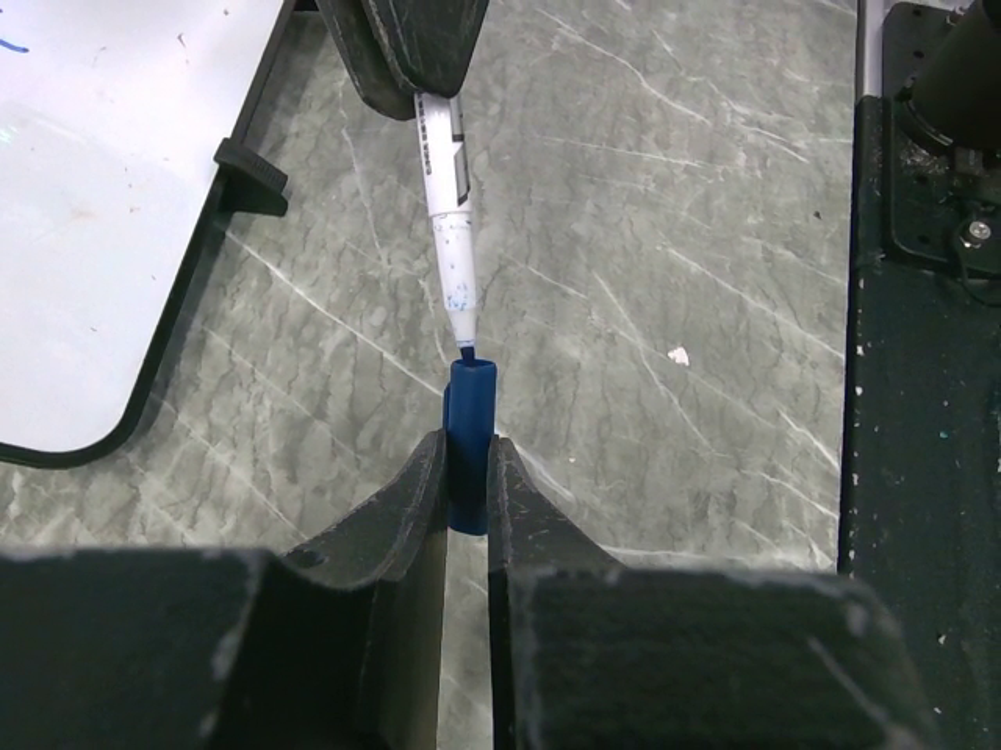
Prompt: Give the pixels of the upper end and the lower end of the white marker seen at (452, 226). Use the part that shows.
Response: (436, 92) and (466, 348)

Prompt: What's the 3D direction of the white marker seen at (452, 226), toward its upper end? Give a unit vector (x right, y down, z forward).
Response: [-0.11, -0.97, -0.22]

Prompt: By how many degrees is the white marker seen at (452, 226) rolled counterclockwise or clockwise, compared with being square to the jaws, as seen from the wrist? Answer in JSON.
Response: {"direction": "CCW", "degrees": 8}

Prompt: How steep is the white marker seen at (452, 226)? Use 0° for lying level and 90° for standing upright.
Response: 39 degrees

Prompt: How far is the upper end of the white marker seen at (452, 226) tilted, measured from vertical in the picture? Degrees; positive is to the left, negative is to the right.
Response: 7

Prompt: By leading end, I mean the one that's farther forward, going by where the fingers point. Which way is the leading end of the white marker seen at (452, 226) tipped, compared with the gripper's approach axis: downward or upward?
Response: Up

